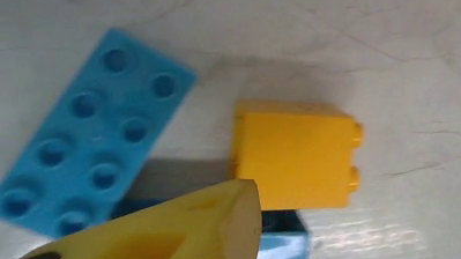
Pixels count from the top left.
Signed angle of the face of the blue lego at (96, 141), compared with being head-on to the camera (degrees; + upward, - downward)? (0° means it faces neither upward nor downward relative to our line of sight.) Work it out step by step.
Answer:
Normal (right, down, forward): (0.12, 0.17, -0.98)
Result: -11
